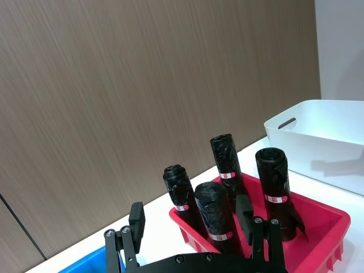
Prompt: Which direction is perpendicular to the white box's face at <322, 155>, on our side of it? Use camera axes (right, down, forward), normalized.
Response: x=-0.83, y=0.46, z=-0.33

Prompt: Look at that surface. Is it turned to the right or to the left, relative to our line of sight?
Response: left

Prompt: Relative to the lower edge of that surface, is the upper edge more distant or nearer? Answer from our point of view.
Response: nearer

